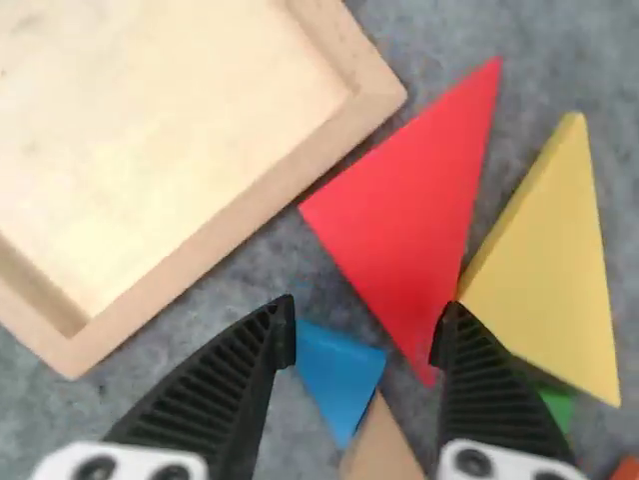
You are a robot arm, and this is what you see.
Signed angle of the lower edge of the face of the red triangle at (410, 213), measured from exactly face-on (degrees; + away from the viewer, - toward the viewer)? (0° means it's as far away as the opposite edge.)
8

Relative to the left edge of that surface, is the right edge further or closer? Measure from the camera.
further

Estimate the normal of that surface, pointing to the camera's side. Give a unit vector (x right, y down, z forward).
(0.09, 0.19, -0.98)

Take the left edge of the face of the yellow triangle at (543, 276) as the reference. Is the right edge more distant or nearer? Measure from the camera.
more distant

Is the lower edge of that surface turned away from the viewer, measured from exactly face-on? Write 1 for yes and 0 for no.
1

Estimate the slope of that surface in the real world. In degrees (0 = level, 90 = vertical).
2 deg

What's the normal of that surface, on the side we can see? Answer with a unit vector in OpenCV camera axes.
(0.08, 0.23, -0.97)

